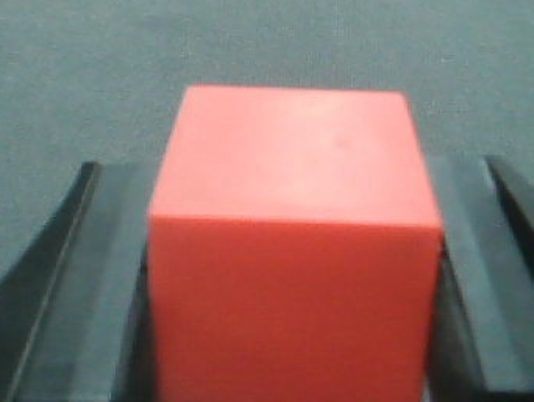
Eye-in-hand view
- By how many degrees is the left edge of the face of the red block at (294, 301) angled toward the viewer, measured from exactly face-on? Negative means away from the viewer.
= 6
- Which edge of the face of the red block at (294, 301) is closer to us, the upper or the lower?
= Upper
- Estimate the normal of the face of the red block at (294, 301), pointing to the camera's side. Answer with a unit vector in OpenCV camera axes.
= (0.05, 0.58, -0.81)
